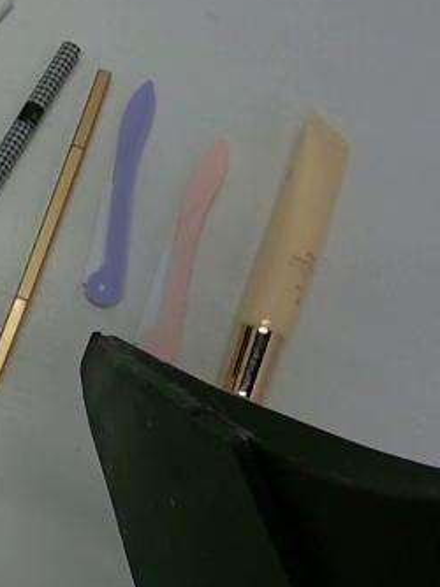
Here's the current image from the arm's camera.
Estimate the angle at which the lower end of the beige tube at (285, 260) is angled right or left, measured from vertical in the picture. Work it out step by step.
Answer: Ends: lower (237, 395); upper (335, 117)
Result: 20° left.
